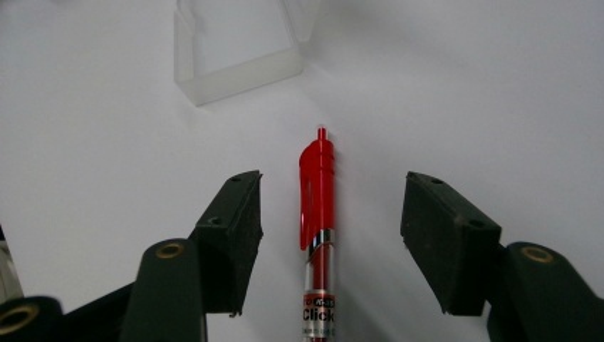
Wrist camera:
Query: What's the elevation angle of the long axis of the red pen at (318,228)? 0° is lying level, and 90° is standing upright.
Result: 0°
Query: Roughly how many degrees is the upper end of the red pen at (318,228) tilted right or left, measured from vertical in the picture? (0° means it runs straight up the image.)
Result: 1° left
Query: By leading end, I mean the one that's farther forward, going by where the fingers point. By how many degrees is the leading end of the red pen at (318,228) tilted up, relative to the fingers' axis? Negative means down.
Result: 42
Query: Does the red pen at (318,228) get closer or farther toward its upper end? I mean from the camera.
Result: Farther
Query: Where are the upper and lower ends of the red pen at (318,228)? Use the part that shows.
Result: (316,127) and (321,341)
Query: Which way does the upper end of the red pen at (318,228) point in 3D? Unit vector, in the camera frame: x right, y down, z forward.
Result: [0.00, -0.87, 0.49]
